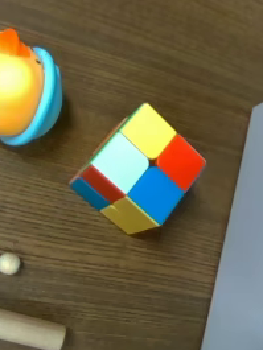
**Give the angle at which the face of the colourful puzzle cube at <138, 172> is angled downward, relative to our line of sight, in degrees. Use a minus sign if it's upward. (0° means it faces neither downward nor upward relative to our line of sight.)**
-13

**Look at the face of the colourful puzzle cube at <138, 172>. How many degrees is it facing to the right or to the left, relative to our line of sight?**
to the right by 22°

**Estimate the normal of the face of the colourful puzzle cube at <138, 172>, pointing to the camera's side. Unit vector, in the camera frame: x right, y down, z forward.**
(0.35, -0.21, -0.91)

